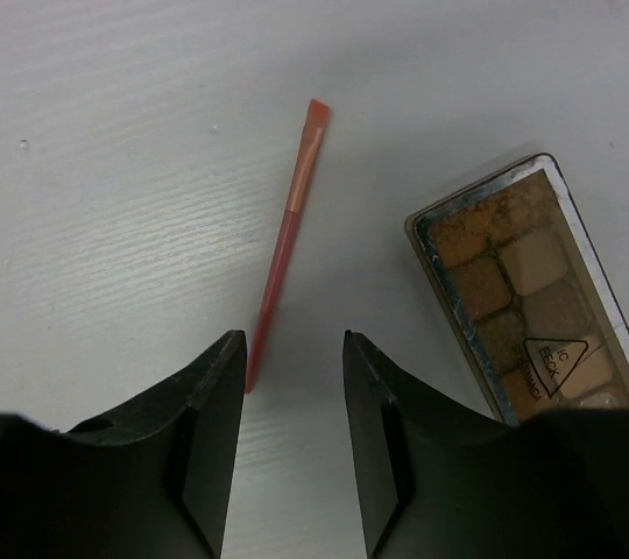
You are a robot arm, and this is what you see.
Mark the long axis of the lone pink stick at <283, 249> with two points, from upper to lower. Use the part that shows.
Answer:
<321, 101> and <246, 394>
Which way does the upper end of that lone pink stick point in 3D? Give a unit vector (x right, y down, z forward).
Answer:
x=0.26, y=-0.96, z=-0.11
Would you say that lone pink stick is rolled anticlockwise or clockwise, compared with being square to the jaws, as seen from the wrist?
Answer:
clockwise
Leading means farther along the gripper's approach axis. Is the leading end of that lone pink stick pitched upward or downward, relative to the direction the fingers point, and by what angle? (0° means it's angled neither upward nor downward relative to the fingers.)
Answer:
48° up
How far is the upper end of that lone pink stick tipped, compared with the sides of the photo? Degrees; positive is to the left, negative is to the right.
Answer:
-14
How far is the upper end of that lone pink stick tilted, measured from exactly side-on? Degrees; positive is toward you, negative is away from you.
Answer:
4
